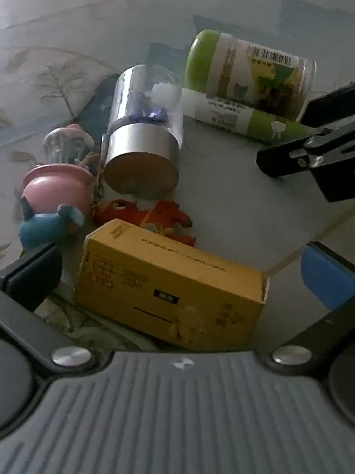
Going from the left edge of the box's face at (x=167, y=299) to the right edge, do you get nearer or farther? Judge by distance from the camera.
nearer
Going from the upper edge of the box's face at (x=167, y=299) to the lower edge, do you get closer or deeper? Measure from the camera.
deeper
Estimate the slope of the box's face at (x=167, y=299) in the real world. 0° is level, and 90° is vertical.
49°
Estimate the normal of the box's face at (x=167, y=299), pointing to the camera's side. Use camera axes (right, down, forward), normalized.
x=-0.21, y=0.30, z=-0.93
